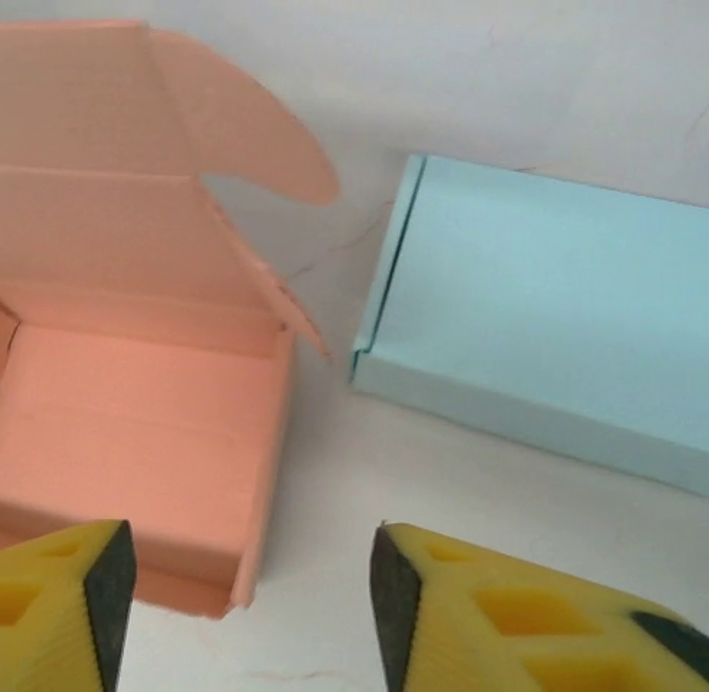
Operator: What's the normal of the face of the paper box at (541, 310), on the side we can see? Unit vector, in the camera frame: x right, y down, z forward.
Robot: (0.06, -0.37, -0.93)
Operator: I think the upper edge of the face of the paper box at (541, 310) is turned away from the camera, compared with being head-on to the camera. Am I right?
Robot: yes
